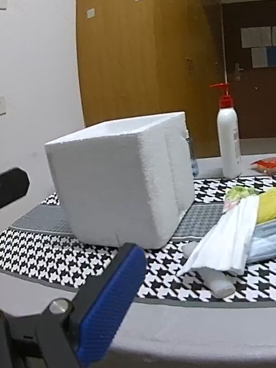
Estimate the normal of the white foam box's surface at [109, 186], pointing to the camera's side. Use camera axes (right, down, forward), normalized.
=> (-0.44, 0.37, -0.82)
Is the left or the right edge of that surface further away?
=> The left edge
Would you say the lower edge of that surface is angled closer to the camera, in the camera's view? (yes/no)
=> No
